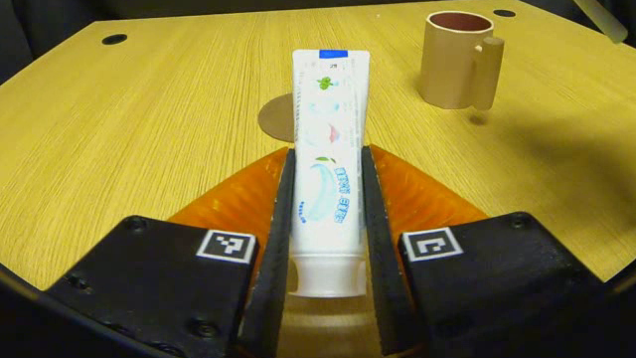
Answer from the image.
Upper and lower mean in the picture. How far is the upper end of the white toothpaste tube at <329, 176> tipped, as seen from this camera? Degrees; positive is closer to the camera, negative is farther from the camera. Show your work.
Ends: upper <333, 50>; lower <324, 297>
Axis, lower to upper (right, down, forward): x=0.04, y=-0.98, z=0.18
Result: -13
